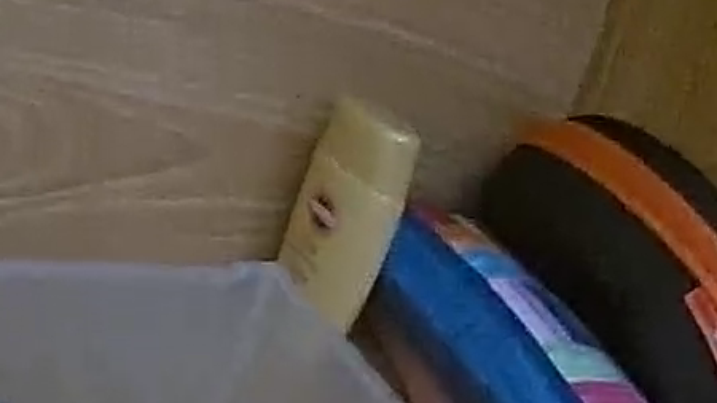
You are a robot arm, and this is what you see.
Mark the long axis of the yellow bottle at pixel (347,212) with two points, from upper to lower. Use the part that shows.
(380,109) and (310,314)
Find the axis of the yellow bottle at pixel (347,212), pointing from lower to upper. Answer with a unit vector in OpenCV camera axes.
[0.35, -0.90, -0.26]
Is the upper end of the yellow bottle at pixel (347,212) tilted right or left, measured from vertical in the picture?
Right
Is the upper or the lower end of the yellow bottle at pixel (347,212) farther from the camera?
Lower
